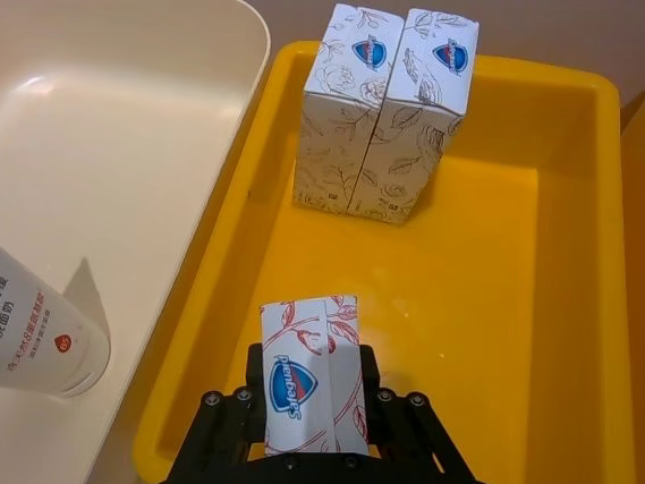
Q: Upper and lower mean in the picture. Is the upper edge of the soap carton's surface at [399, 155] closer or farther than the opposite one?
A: Closer
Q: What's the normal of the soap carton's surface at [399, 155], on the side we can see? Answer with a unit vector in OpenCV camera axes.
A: x=-0.22, y=0.86, z=-0.47
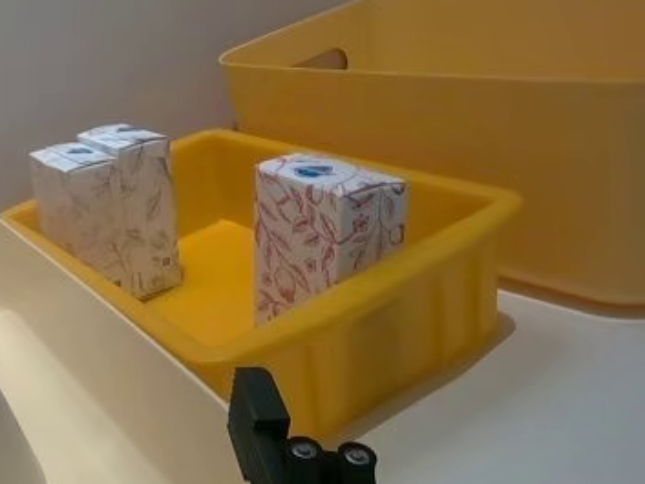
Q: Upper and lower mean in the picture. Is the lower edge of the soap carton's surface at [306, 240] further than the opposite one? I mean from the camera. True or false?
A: True
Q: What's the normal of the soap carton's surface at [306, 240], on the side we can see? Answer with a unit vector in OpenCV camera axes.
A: x=-0.77, y=0.26, z=-0.58
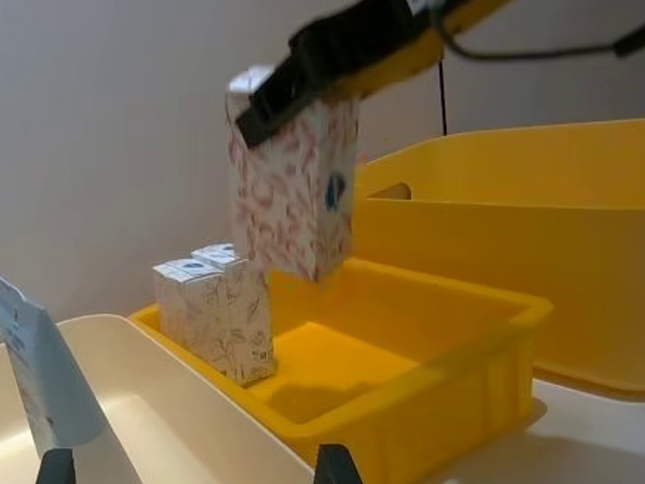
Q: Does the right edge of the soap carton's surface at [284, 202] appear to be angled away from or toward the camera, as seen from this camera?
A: Toward the camera
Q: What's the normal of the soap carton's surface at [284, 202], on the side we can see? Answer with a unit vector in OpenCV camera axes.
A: x=-0.61, y=0.35, z=-0.71
